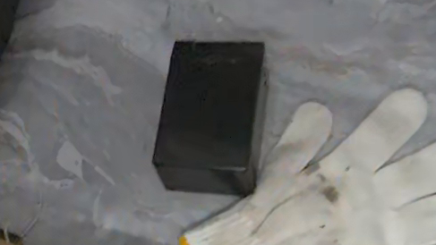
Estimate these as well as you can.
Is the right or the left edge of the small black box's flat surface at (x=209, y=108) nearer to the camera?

The right edge.

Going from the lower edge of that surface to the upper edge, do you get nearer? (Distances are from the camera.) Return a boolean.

False

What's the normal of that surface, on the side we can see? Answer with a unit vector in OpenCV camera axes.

x=-0.15, y=-0.47, z=-0.87

